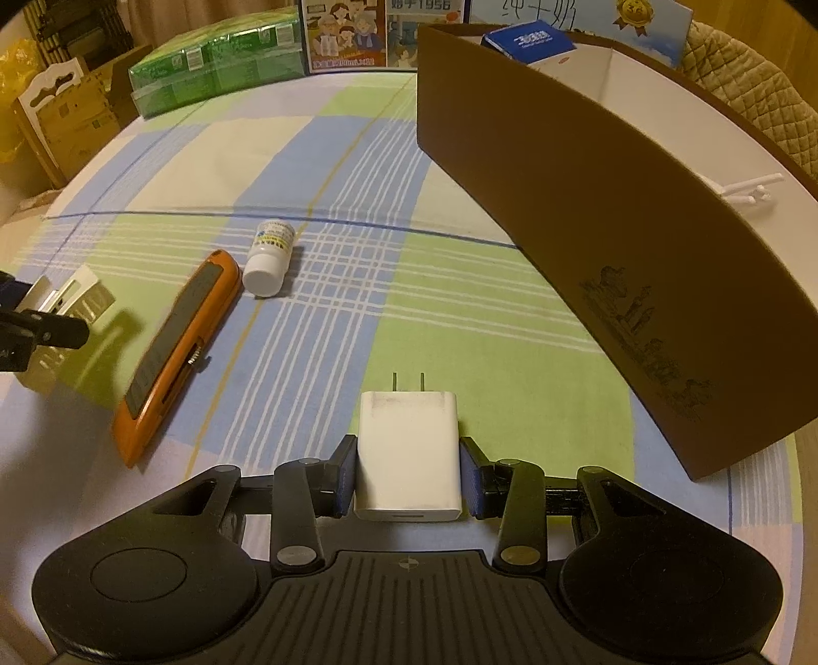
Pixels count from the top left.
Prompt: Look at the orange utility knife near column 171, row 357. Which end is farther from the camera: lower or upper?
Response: upper

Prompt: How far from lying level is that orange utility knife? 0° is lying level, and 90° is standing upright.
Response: 2 deg

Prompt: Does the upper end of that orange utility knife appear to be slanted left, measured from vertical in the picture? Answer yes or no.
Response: no

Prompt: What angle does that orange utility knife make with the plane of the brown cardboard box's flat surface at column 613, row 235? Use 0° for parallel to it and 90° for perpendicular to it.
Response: 42 deg

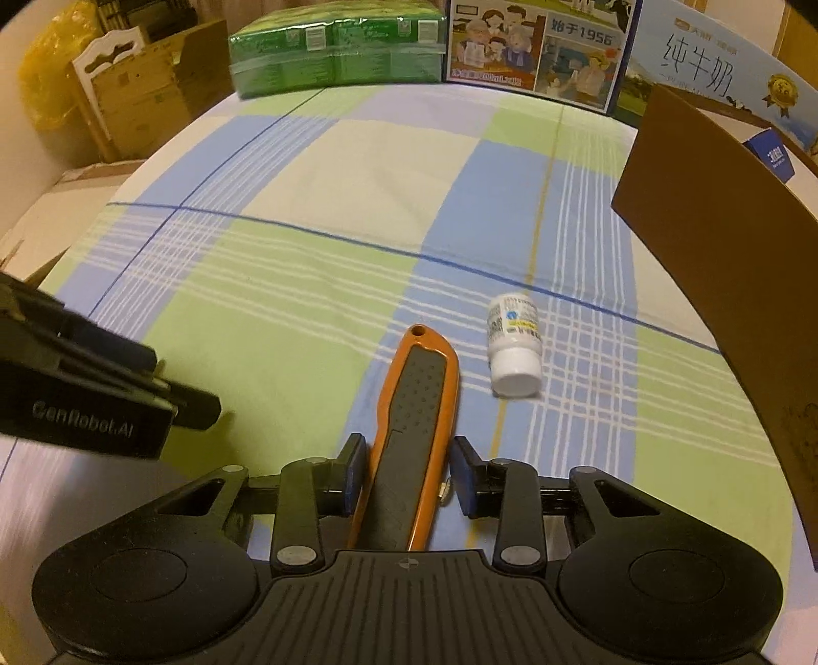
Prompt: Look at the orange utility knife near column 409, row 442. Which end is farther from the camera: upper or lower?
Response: upper

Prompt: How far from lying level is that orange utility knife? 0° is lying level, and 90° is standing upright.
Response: 7 deg

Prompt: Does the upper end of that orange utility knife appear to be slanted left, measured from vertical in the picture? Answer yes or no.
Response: no

